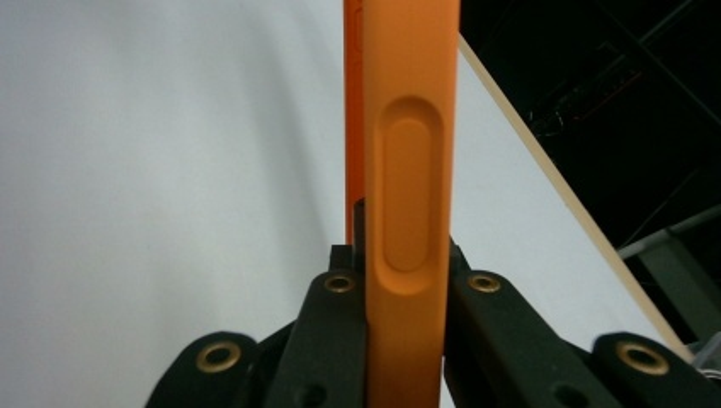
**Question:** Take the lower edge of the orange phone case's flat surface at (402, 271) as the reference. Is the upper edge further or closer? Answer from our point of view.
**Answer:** Closer.

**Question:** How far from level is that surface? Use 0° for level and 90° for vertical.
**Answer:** 59°.

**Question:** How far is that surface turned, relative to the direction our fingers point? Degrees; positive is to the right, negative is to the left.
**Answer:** -2

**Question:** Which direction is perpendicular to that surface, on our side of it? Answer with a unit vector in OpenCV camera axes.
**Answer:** (-0.03, 0.22, -0.97)

